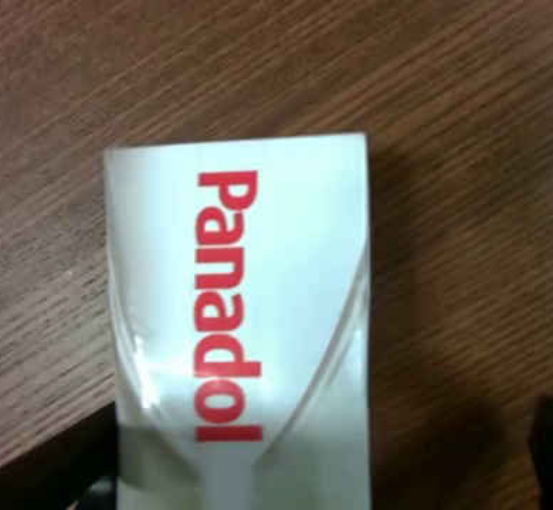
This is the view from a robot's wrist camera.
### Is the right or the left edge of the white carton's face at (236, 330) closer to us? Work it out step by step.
Normal (right, down, forward): [-0.13, -0.08, -0.99]
Result: right

